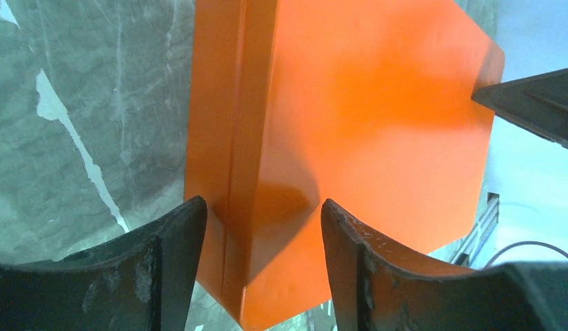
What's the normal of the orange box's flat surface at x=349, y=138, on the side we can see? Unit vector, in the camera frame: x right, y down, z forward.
(0.66, 0.18, -0.73)

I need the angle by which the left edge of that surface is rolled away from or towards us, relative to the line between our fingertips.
40 deg towards

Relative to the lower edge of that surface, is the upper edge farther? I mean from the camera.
nope

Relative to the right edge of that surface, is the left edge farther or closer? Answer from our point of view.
closer

